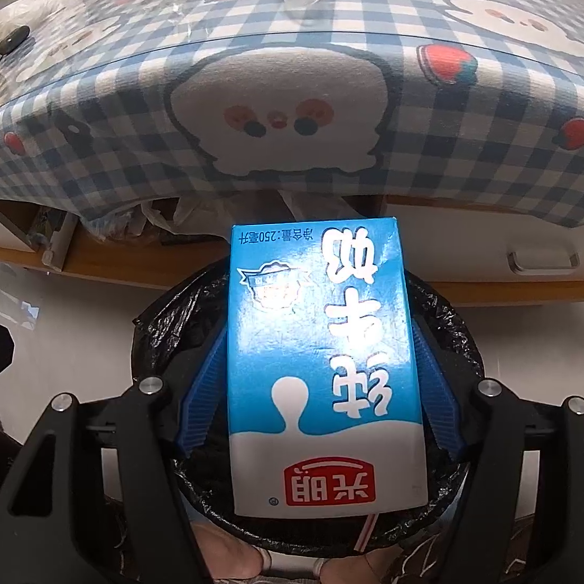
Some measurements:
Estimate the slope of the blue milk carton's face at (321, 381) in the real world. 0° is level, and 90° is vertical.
2°.
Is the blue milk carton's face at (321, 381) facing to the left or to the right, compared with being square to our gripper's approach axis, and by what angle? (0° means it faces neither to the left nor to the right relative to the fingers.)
1° right.
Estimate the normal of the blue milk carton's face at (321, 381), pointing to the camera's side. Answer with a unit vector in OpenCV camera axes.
(-0.08, -0.32, -0.94)
